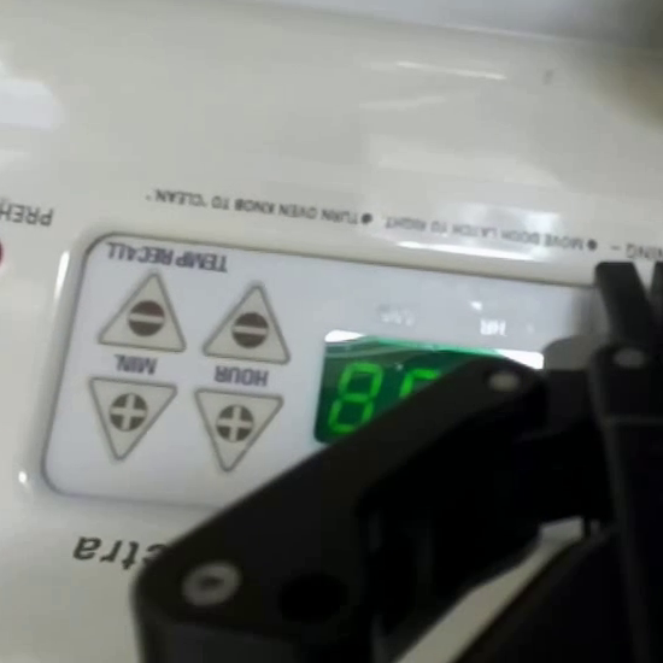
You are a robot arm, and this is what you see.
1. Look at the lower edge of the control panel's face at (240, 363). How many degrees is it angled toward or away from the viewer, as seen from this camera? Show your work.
Normal (right, down, forward): (-0.08, -0.07, -0.99)
Result: toward the viewer by 2°
